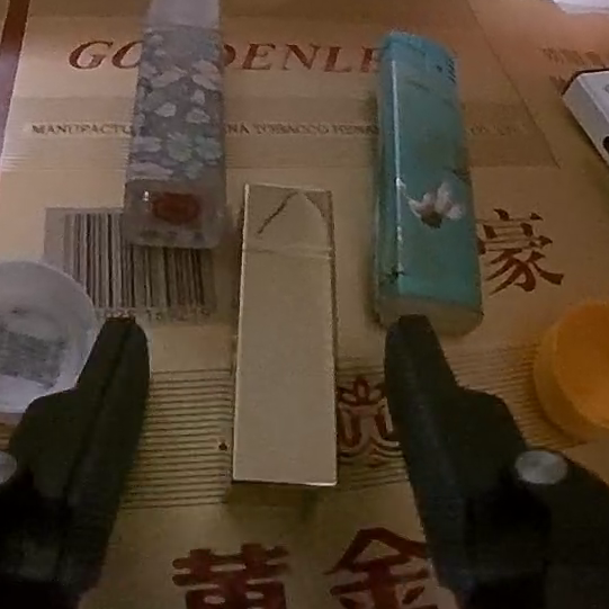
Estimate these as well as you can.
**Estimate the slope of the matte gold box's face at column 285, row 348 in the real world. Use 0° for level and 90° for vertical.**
2°

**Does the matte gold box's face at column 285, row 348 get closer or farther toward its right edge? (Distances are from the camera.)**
Farther

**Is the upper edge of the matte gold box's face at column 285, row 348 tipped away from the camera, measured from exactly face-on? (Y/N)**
Y

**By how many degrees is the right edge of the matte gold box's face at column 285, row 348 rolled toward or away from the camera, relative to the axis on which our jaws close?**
9° away from the camera

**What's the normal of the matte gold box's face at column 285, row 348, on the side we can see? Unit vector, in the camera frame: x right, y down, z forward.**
[0.22, -0.44, -0.87]

